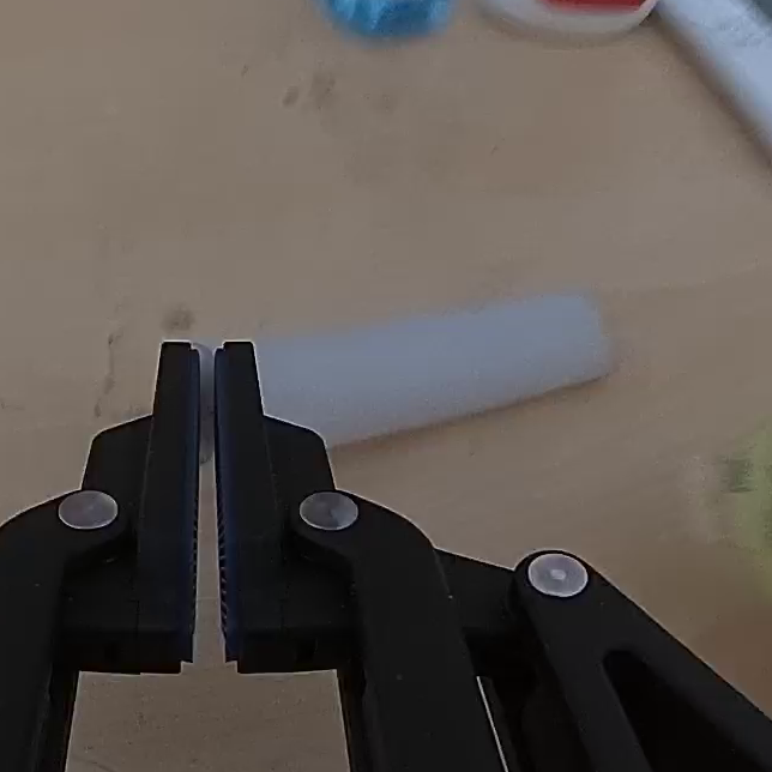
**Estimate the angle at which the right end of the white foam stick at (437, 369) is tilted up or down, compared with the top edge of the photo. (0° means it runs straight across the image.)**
Up by 12°

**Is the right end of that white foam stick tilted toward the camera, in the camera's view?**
No

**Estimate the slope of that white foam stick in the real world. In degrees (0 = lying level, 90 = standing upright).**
1°

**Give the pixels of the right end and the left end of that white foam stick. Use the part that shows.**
(609, 328) and (262, 401)

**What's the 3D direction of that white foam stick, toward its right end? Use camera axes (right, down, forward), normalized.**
[0.94, -0.17, 0.30]

